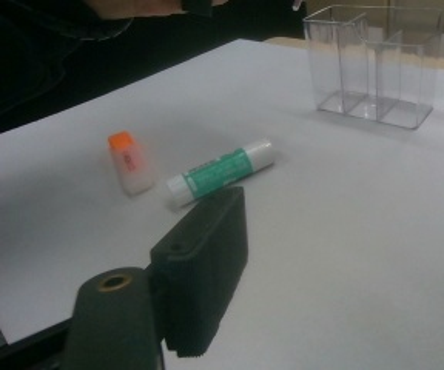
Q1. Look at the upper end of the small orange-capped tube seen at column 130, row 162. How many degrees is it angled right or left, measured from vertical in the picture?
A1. 23° left

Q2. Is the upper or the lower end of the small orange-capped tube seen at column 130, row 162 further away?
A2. Upper

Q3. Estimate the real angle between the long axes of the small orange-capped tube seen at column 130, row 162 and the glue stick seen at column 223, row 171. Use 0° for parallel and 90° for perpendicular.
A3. 89°

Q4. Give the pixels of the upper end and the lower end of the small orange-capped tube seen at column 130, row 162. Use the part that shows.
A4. column 117, row 132 and column 142, row 192

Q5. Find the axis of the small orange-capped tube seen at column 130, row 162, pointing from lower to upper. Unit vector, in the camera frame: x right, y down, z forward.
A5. (-0.36, -0.55, 0.75)

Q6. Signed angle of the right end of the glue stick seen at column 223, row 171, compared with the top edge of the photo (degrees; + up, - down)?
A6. 25

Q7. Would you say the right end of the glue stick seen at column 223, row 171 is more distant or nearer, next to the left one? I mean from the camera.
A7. More distant

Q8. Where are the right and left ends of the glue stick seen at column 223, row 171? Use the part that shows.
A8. column 272, row 148 and column 171, row 195

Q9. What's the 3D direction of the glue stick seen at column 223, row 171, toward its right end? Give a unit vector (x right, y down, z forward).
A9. (0.89, -0.44, 0.14)

